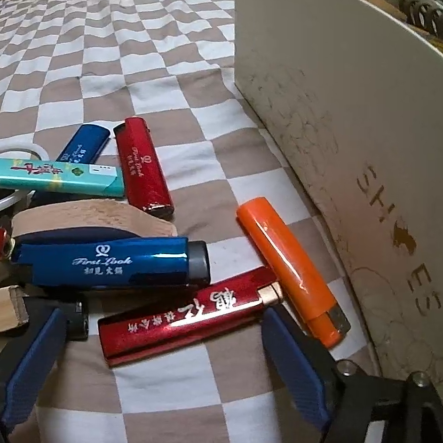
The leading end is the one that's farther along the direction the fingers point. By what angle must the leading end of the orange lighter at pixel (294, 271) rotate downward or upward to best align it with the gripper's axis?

Turn it down by 41°.

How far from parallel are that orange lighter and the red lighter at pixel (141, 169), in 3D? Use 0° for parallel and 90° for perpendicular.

9°.

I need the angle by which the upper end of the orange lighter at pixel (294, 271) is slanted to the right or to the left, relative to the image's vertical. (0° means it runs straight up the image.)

Left by 32°.

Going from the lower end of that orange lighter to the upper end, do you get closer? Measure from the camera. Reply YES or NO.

NO

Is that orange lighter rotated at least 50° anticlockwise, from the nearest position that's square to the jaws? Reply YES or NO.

NO

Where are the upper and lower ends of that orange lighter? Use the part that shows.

(247, 200) and (337, 343)

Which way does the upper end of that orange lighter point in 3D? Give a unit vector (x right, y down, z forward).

(-0.48, -0.75, 0.45)

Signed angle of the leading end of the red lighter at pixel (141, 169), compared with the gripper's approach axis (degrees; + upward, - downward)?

43

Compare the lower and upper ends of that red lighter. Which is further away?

Upper.

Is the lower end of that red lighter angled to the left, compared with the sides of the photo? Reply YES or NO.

NO

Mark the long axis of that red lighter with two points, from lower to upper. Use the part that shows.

(156, 222) and (127, 117)

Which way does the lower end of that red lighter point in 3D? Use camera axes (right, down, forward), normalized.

(0.33, 0.81, -0.48)

